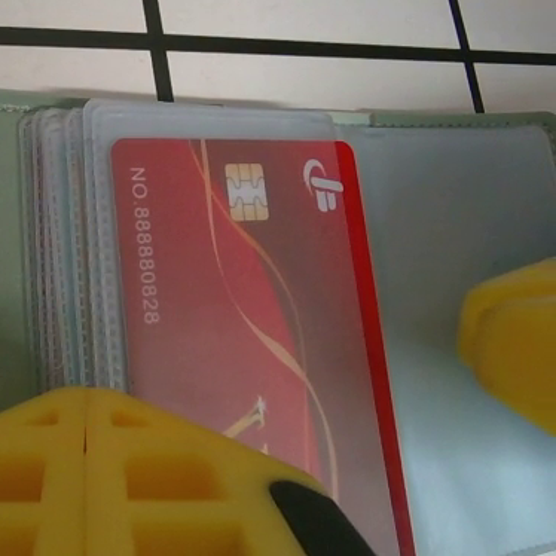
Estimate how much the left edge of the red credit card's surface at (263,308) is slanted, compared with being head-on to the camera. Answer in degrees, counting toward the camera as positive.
36
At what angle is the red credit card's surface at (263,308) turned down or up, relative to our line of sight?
2 degrees up.
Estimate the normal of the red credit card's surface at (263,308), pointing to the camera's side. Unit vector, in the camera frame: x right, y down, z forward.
x=0.60, y=-0.07, z=-0.79
